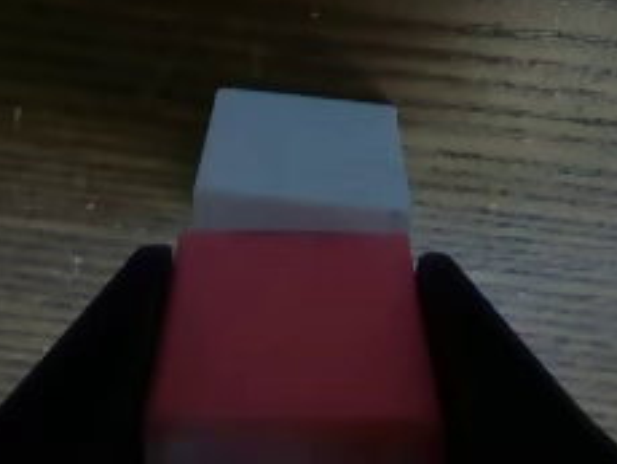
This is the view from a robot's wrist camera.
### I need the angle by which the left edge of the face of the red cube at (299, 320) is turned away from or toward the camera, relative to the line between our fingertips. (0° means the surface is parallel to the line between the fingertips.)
Toward the camera by 4 deg

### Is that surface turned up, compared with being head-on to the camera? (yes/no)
Yes

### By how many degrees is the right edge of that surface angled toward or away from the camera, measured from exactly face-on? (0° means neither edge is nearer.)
Away from the camera by 6 deg

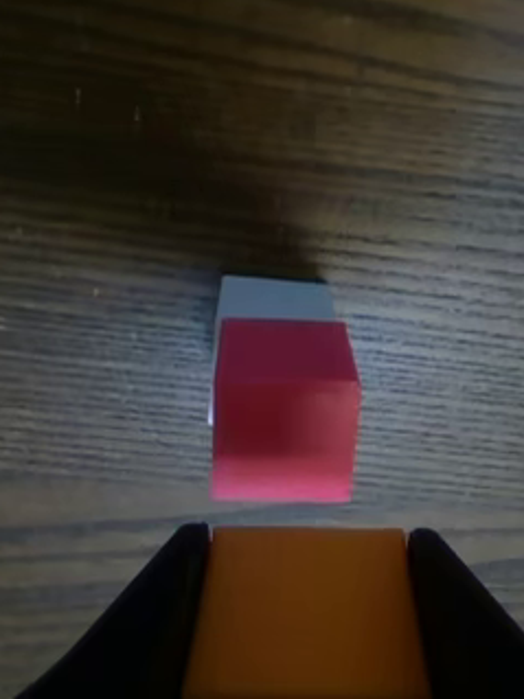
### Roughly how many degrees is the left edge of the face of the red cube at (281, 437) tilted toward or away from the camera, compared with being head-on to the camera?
Toward the camera by 3 deg

